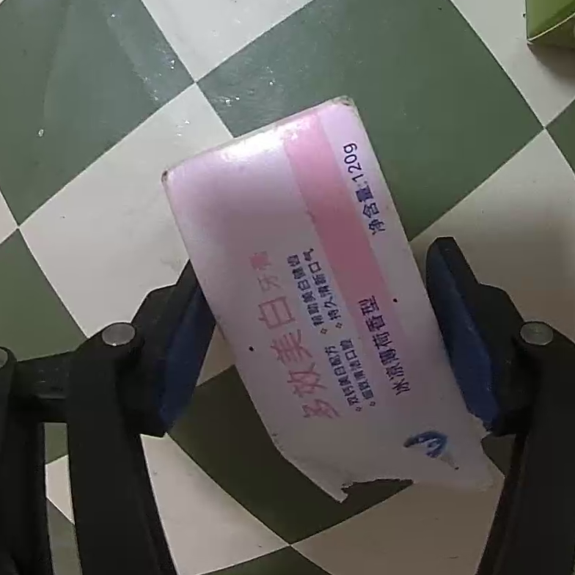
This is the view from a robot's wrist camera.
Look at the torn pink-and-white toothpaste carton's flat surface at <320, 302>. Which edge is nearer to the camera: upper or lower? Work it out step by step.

Normal (right, down, forward): [-0.07, 0.25, -0.97]
Result: upper

